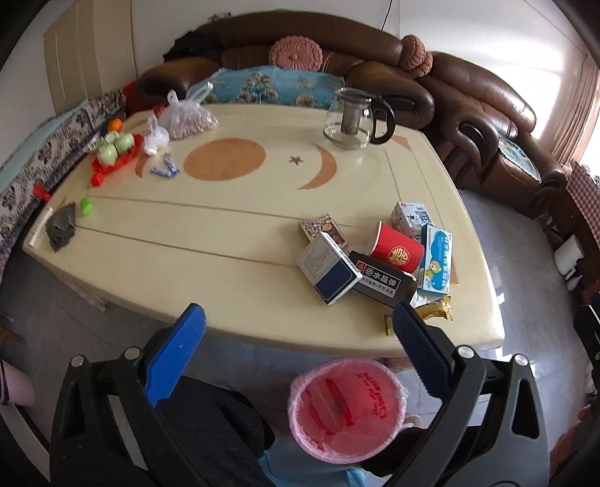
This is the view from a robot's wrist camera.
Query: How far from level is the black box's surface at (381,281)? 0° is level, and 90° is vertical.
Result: 35 degrees
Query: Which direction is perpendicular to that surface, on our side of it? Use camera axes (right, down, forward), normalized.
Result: [-0.40, -0.23, -0.89]
